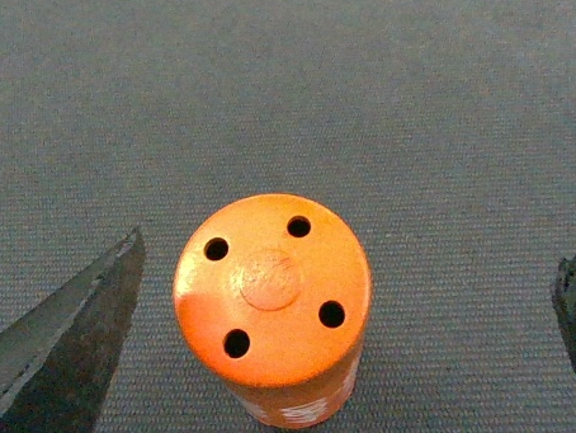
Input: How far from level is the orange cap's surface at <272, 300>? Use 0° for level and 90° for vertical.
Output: 2°.
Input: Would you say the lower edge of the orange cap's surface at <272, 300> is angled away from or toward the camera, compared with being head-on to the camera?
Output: Toward.
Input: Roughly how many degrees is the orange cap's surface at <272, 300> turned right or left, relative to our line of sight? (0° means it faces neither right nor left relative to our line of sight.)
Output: 3° left.
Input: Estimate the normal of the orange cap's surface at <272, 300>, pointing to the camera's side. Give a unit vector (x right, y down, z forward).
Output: (-0.03, -0.50, -0.86)
